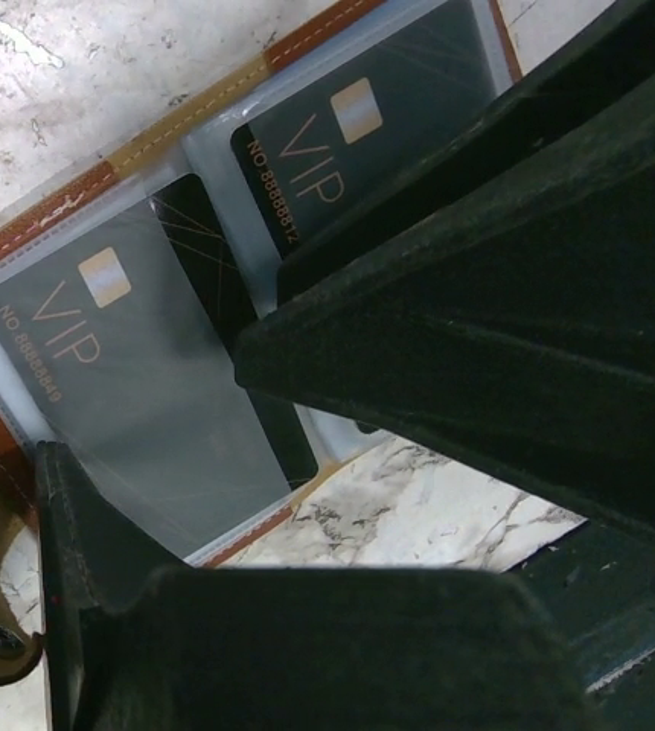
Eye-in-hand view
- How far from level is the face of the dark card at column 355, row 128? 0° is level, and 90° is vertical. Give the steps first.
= Normal (right, down, forward): [0.57, 0.22, -0.79]
Up: [0.61, 0.24, -0.76]
Result: 3°
